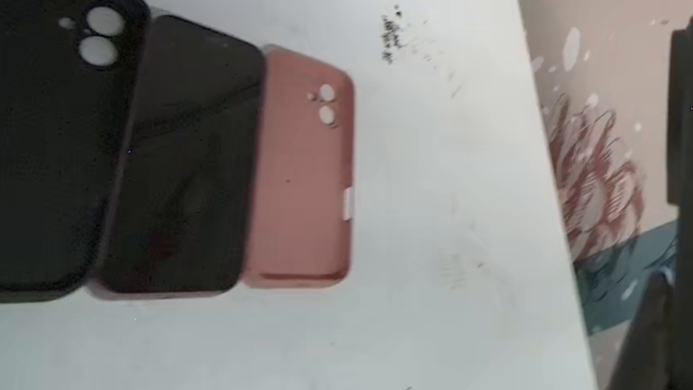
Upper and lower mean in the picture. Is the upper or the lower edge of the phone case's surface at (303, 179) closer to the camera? lower
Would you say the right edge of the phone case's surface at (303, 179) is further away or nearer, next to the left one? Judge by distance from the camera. further away
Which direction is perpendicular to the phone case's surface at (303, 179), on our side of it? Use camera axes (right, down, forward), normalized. [0.71, -0.27, -0.65]
